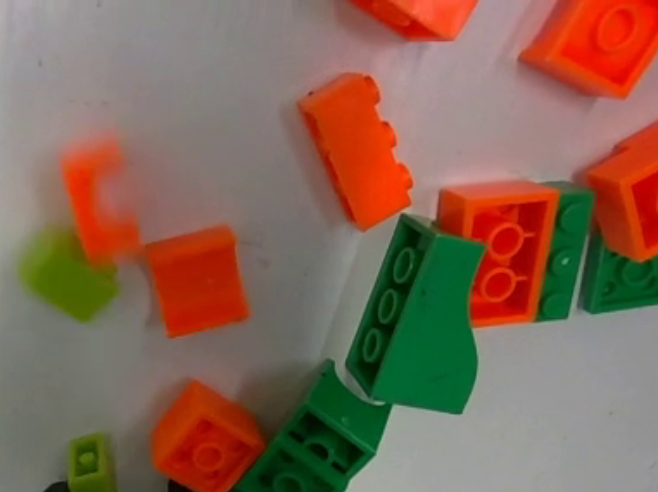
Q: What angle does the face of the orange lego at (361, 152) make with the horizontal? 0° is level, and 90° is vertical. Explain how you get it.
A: Normal (right, down, forward): (0.22, 0.25, -0.94)
Up: (0.28, 0.27, -0.92)
Result: 4 deg.
